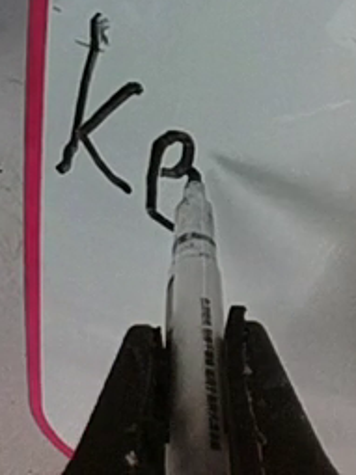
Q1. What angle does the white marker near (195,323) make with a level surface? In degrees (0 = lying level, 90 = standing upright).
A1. 27°

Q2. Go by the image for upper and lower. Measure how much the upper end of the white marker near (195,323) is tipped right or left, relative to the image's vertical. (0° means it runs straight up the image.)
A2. 1° left

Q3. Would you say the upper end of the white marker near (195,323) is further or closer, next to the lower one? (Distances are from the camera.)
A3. Further

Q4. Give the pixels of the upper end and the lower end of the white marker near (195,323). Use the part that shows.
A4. (192,172) and (198,474)

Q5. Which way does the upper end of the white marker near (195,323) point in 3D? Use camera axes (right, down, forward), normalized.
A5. x=0.01, y=-0.56, z=0.83

